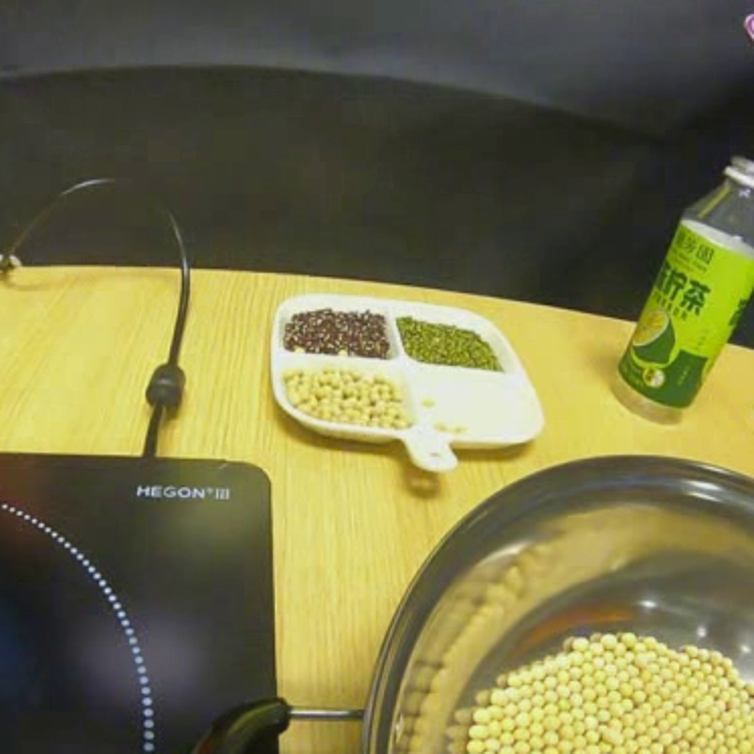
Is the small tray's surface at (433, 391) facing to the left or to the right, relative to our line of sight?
To the right.
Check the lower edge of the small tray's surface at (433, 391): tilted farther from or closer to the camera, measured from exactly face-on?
Closer to the camera.
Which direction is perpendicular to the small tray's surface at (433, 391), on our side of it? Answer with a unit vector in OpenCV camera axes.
(0.17, -0.84, -0.52)
